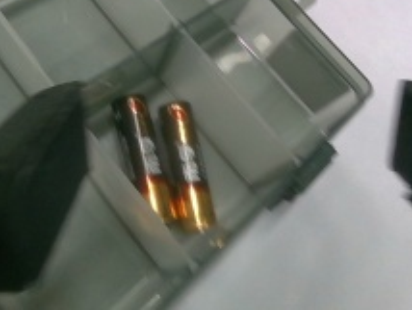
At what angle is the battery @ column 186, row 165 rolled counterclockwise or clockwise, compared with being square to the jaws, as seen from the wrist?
Counterclockwise by 15 degrees
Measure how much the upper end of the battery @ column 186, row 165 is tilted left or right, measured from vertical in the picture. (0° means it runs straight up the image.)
Left by 11 degrees
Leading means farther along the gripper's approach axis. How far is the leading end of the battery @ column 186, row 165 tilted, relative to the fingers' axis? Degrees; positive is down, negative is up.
-51
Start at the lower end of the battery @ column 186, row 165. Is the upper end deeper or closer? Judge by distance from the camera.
Deeper
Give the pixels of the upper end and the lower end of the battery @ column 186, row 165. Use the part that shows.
column 174, row 102 and column 199, row 231
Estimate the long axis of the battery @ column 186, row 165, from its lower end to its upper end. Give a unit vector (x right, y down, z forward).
(-0.21, -0.96, 0.18)
